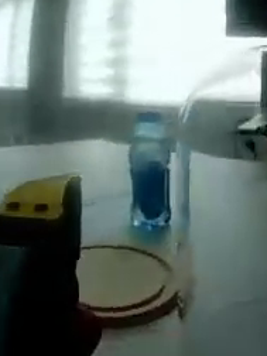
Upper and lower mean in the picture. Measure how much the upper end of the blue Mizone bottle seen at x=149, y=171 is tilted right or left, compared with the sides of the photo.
2 degrees left

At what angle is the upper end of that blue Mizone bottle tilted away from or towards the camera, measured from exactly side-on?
12 degrees towards the camera

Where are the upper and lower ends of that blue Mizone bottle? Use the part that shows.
x=148, y=113 and x=151, y=228

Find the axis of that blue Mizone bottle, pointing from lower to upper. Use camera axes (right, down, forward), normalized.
[-0.02, -0.97, -0.23]

